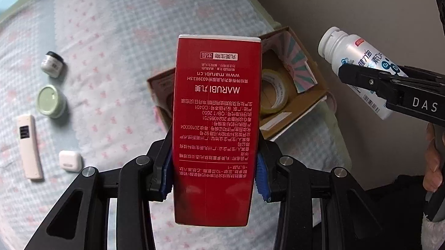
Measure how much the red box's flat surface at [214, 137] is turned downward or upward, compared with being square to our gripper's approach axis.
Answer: up by 21 degrees
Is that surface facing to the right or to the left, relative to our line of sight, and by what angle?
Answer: right by 2 degrees
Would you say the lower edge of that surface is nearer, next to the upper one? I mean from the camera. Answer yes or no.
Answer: no
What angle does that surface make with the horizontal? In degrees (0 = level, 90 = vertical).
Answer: 17 degrees
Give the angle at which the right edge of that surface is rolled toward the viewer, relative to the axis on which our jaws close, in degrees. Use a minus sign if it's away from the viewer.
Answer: -1
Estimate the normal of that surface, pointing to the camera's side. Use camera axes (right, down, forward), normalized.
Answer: (0.08, 0.15, -0.99)
